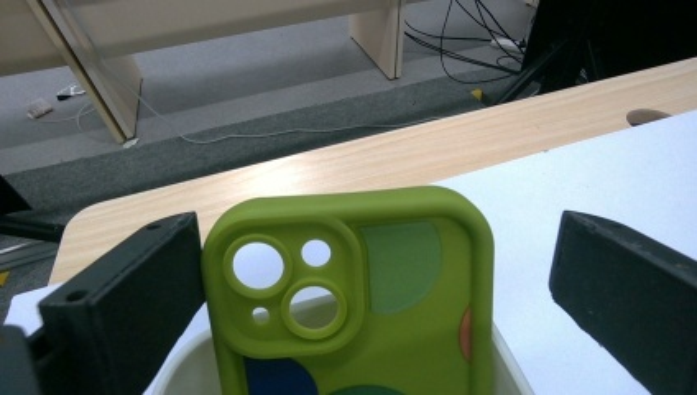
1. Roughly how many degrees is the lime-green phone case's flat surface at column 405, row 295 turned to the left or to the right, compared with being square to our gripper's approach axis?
right by 4 degrees
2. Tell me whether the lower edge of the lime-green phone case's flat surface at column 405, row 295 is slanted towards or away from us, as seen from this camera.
away
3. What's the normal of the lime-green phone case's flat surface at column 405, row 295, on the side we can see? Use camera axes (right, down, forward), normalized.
x=0.06, y=0.19, z=-0.98
